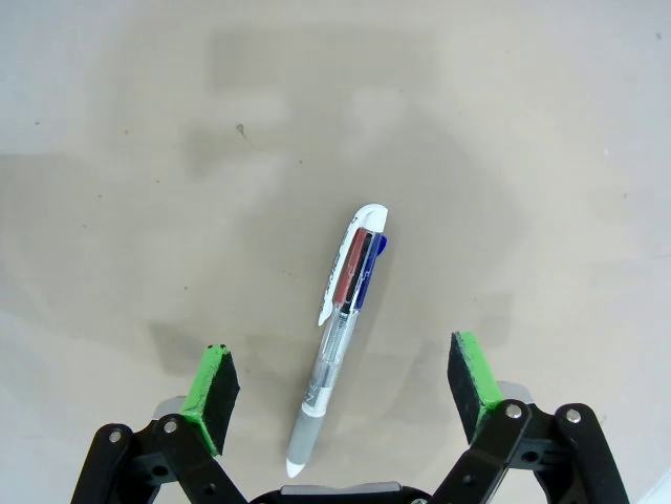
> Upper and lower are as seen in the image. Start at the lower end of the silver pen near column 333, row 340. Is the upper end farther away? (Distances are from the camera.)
no
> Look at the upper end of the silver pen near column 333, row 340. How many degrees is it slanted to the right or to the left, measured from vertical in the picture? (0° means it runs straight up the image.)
right by 16 degrees
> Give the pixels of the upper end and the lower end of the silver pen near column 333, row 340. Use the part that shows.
column 372, row 202 and column 292, row 477
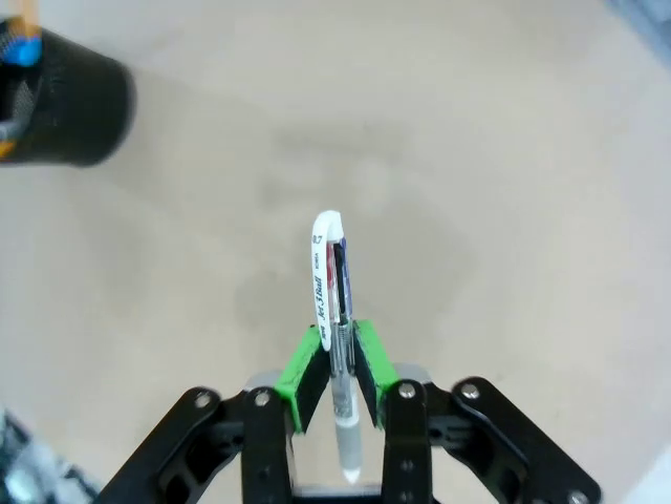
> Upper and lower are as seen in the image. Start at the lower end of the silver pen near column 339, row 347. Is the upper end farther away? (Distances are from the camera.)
no
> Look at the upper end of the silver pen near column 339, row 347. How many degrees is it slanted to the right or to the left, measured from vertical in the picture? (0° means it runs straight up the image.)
left by 7 degrees
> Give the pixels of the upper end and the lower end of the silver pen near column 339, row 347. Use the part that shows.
column 323, row 211 and column 355, row 482
